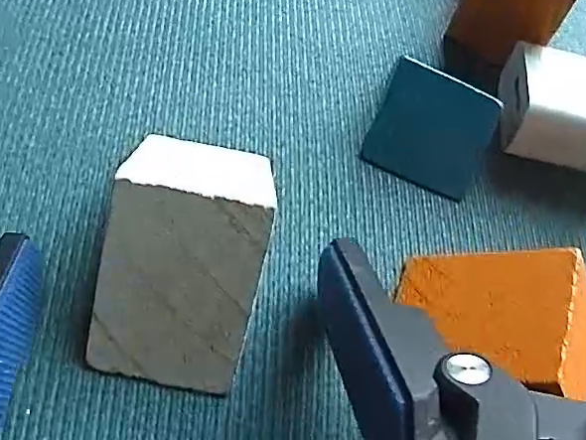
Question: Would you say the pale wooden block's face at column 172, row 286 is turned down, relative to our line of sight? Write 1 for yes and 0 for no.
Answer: 1

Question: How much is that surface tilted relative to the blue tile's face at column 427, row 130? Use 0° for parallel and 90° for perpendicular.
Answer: 12°

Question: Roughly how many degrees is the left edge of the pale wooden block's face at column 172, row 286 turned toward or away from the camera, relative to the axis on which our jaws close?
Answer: 7° away from the camera

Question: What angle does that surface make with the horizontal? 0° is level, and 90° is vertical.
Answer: 44°

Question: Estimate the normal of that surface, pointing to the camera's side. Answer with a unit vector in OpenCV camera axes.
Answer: (0.09, 0.30, -0.95)

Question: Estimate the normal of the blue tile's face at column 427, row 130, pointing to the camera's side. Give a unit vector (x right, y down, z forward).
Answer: (-0.11, 0.27, -0.96)

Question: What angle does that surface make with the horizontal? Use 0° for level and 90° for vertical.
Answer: 46°

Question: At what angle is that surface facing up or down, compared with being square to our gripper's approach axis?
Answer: 12° up

